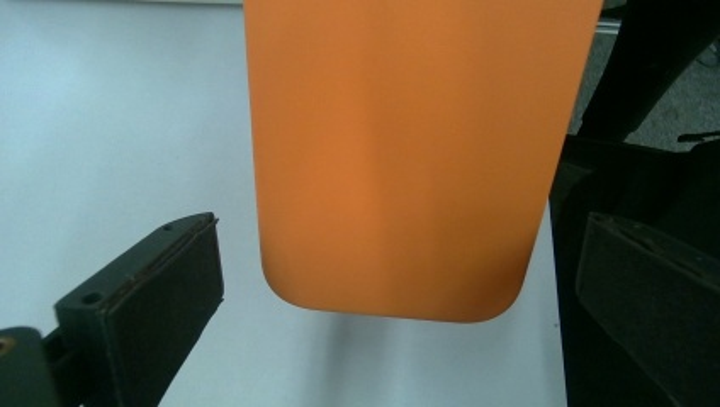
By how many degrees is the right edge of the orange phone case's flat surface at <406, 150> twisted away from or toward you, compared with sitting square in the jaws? toward by 4 degrees
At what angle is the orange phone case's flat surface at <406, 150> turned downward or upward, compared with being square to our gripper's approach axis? down by 6 degrees
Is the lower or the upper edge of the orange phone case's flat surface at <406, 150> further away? lower
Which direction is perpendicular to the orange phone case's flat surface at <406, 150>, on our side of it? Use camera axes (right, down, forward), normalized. x=-0.07, y=0.40, z=-0.91
